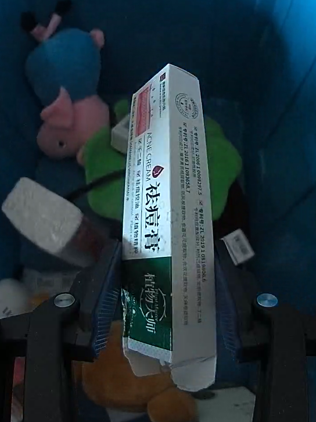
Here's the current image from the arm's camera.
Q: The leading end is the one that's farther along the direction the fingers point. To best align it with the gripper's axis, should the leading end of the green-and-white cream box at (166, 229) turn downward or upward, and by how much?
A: turn it 45 deg down
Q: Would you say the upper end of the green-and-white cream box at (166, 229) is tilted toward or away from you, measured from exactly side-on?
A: away
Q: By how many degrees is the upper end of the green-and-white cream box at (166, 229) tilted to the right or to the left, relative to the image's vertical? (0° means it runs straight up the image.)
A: 2 deg left
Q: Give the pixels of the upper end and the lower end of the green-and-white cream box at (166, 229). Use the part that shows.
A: (161, 64) and (172, 392)
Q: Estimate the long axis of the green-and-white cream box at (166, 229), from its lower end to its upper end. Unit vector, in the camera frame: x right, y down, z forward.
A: (-0.02, -0.93, 0.37)
